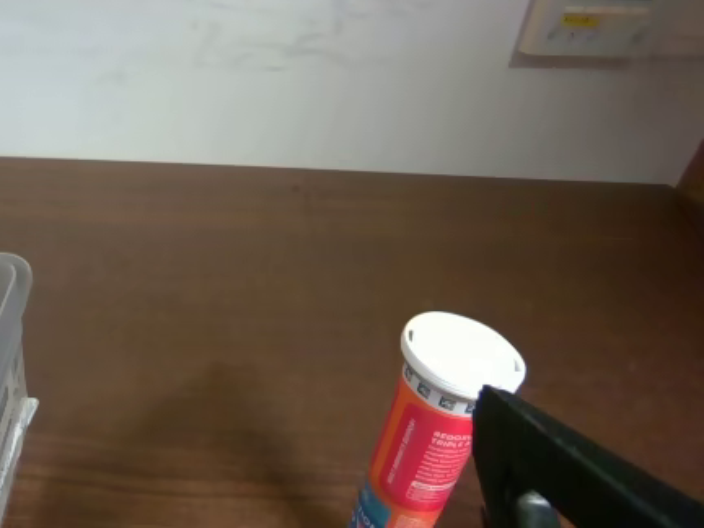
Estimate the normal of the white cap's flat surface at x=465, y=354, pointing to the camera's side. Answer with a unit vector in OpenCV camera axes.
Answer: (0.26, -0.80, -0.54)
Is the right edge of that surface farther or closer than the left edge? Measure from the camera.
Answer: farther
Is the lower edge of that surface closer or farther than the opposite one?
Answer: closer
